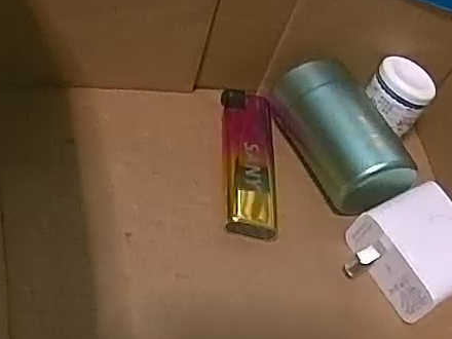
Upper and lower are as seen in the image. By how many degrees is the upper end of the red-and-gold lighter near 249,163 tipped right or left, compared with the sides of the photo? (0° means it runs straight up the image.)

left by 3 degrees

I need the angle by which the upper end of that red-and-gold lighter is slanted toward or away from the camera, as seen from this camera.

away by 39 degrees

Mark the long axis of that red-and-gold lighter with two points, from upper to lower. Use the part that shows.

243,89 and 252,238

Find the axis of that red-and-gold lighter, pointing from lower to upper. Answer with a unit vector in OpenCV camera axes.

[0.01, -0.79, 0.61]

